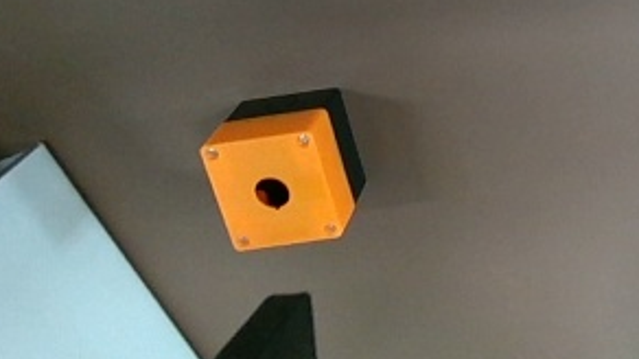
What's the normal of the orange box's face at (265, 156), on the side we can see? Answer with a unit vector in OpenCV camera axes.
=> x=-0.28, y=0.51, z=-0.81
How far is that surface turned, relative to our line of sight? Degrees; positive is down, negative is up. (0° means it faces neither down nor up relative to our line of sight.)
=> 31
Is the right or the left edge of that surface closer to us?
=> Right.
